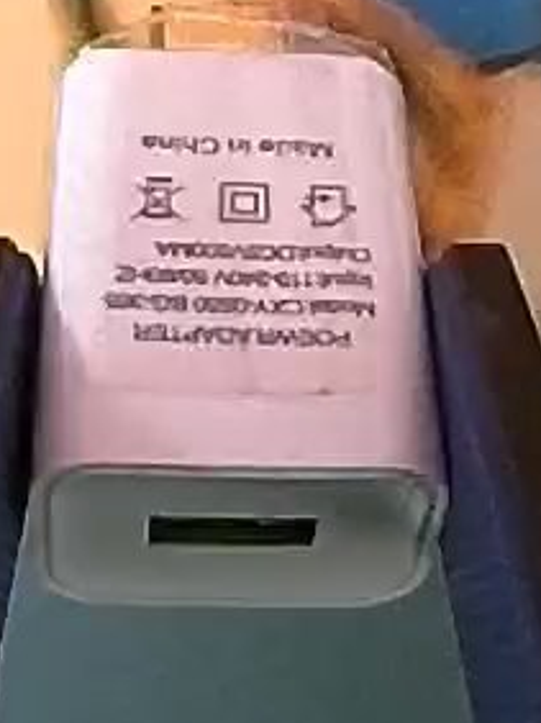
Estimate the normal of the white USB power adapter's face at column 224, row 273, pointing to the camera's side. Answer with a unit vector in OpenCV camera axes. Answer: [0.06, -0.46, -0.88]
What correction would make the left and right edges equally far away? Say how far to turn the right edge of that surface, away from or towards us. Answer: turn it towards us by 2 degrees
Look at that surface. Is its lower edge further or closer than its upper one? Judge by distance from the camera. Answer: closer
